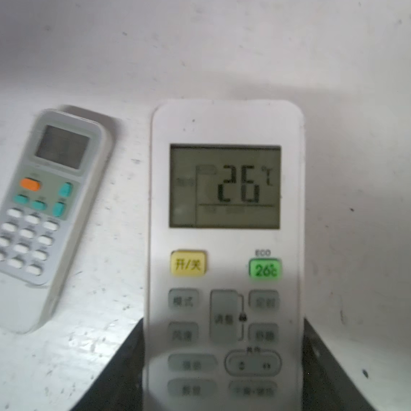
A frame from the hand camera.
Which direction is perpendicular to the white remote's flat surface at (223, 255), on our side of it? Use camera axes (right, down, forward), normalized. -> x=-0.07, y=0.01, z=-1.00
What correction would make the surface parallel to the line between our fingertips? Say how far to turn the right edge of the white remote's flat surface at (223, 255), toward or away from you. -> 0 deg
